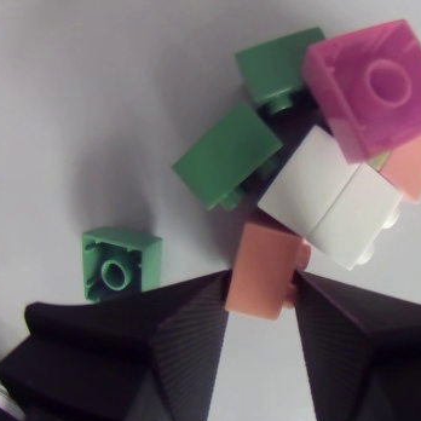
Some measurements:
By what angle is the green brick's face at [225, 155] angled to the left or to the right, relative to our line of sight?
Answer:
9° to the left
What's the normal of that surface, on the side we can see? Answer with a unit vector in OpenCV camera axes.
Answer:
[-0.20, 0.12, -0.97]
